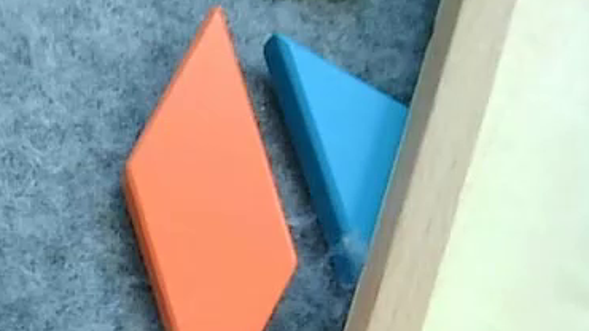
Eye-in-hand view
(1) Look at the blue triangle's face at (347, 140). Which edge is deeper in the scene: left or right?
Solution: the right edge
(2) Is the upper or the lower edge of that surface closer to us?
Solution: the lower edge
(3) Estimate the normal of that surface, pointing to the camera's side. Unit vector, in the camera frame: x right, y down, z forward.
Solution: x=0.40, y=-0.27, z=-0.88
